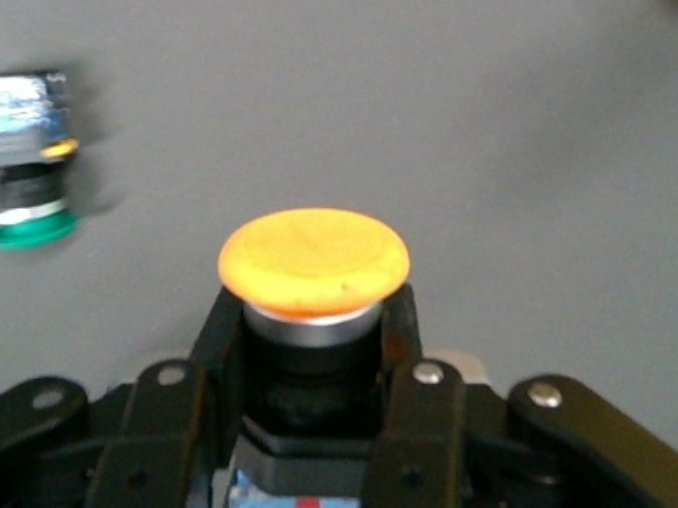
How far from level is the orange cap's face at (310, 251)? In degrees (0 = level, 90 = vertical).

83 degrees

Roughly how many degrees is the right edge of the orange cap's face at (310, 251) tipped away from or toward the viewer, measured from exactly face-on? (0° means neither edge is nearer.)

2 degrees toward

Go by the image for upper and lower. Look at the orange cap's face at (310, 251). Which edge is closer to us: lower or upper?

lower

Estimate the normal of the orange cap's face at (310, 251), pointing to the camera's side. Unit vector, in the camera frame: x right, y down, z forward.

(-0.01, -0.85, -0.53)

